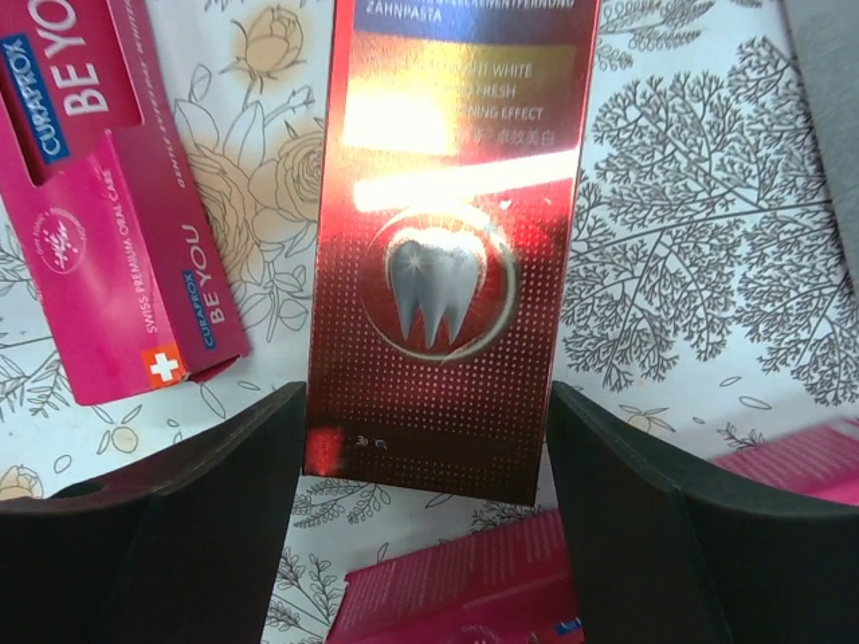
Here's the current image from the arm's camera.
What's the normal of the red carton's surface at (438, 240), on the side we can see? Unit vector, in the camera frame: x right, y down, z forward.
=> (-0.09, 0.17, -0.98)
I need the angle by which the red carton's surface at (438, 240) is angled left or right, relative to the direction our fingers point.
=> left by 6 deg
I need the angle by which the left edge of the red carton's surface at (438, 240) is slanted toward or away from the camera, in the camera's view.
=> away by 4 deg
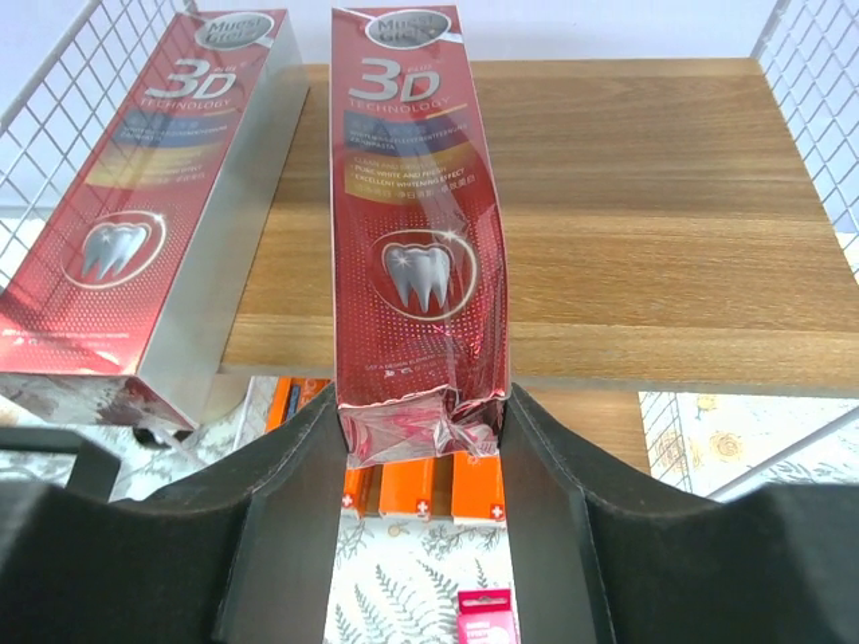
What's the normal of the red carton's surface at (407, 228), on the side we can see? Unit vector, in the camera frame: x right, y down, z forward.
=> (0.02, -0.49, -0.87)
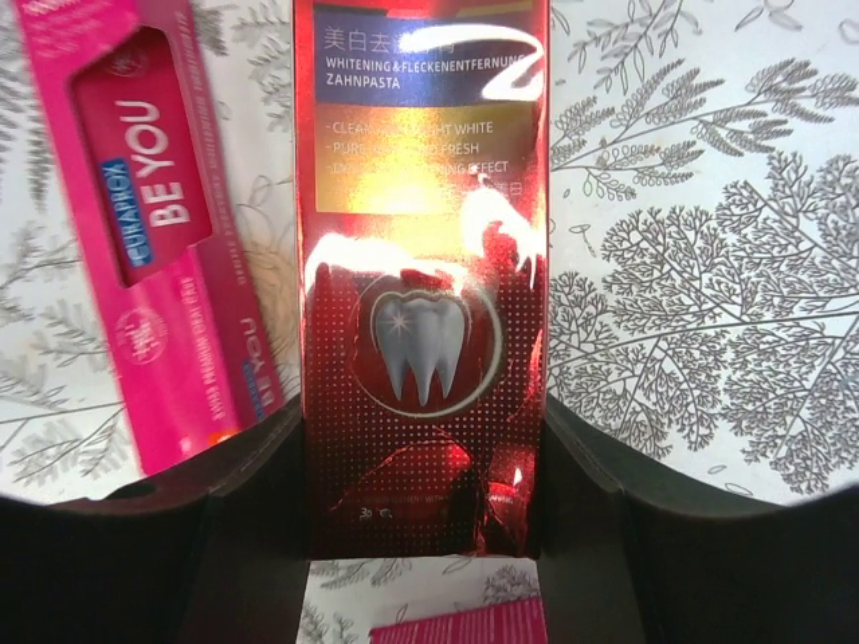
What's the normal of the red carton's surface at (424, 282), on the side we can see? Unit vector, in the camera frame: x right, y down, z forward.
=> (0.02, 0.03, -1.00)
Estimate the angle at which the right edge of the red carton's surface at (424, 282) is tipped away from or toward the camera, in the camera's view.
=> away by 1 deg
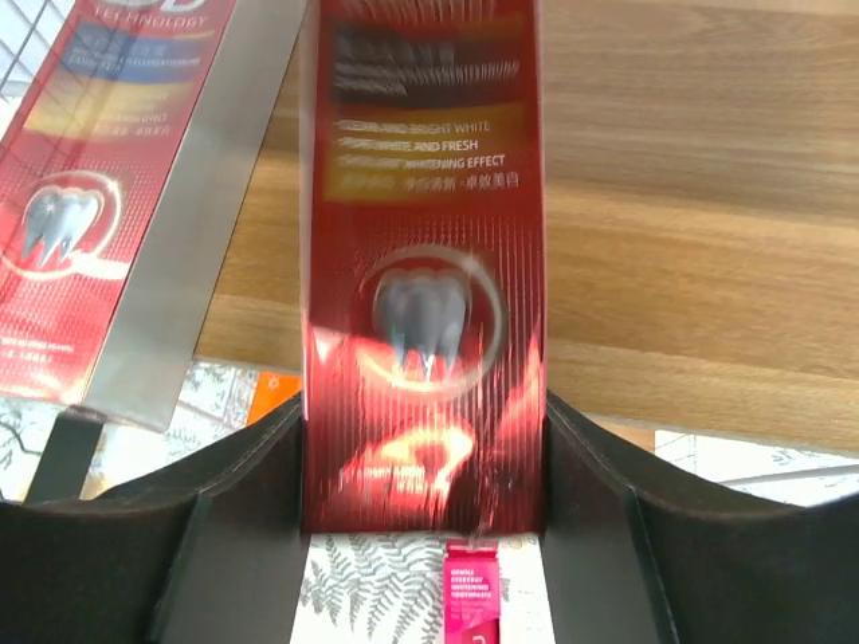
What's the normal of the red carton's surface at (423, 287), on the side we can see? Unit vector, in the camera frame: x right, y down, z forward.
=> (0.01, -0.07, -1.00)
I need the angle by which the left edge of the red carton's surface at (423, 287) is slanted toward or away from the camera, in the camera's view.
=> 0 deg
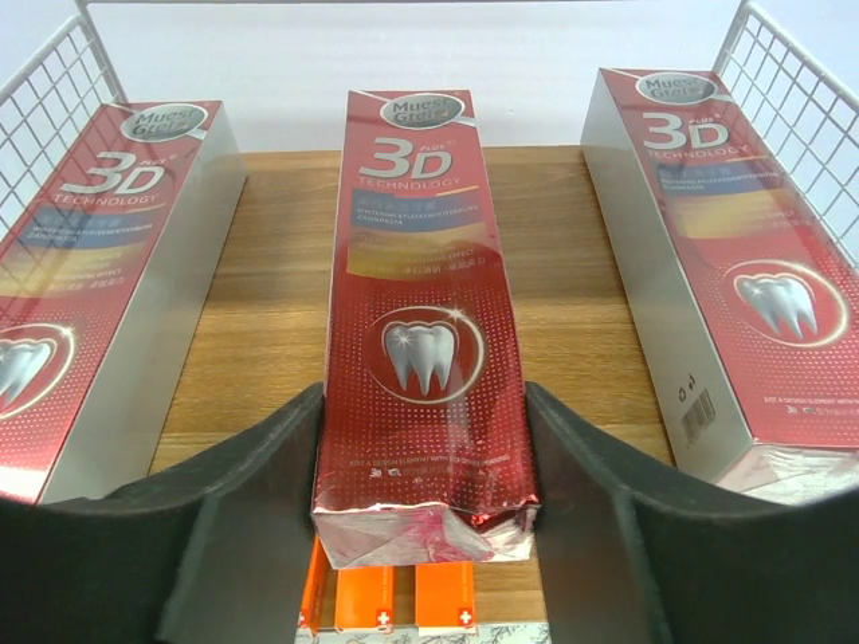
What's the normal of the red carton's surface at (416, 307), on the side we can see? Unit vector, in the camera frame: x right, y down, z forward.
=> (0.01, -0.65, -0.76)
